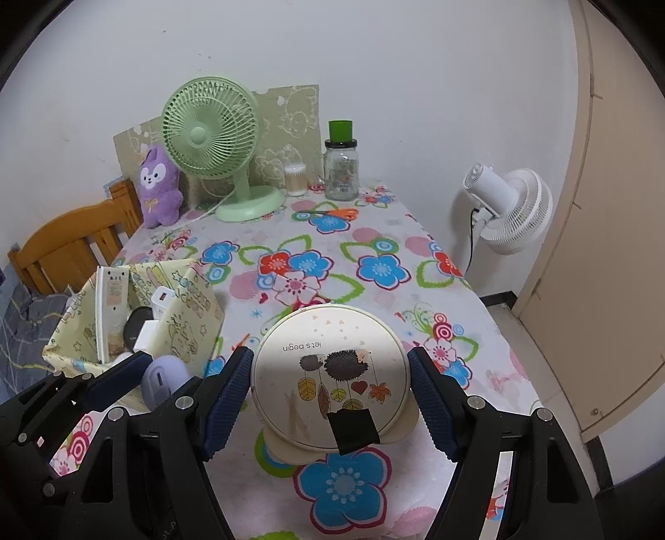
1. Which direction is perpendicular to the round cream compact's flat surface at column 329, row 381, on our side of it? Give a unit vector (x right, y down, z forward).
x=-0.01, y=-0.65, z=-0.76
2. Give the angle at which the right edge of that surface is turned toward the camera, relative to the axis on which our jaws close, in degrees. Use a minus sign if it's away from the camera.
1
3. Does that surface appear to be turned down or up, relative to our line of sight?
Up
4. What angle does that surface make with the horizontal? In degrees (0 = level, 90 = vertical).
11 degrees
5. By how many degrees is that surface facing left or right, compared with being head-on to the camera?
1 degree left
